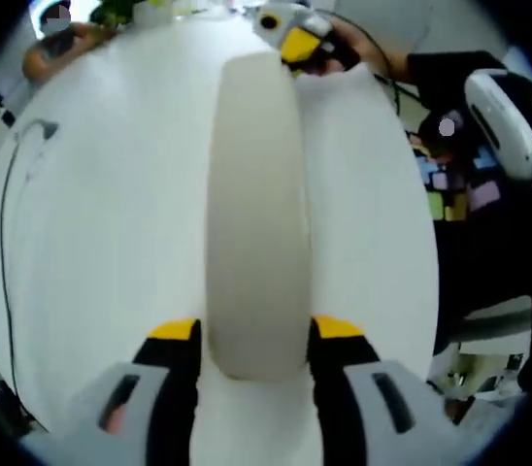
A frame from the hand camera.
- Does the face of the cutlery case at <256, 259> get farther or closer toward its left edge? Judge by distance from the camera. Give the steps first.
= Normal (right, down, forward): (-0.15, -0.10, -0.98)
Result: farther
